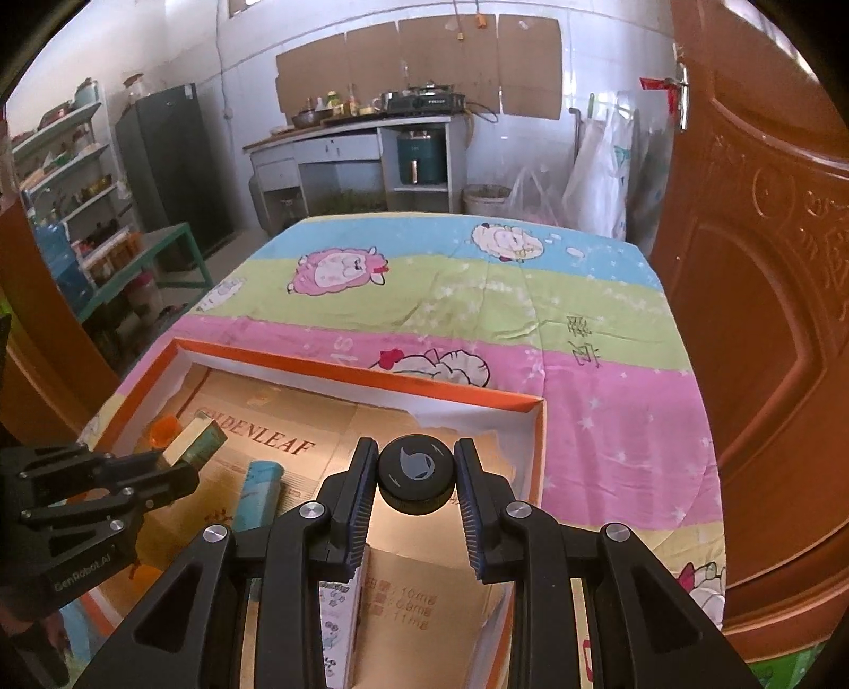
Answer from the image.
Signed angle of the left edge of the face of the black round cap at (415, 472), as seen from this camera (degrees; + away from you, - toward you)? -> 1
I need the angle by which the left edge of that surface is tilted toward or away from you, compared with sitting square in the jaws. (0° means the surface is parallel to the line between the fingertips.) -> 1 degree away from me.
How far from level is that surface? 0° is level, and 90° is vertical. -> 9 degrees.
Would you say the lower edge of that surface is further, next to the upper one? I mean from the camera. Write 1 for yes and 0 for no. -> 0
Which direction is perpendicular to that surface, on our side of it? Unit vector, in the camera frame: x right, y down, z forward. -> [0.01, -0.64, -0.77]
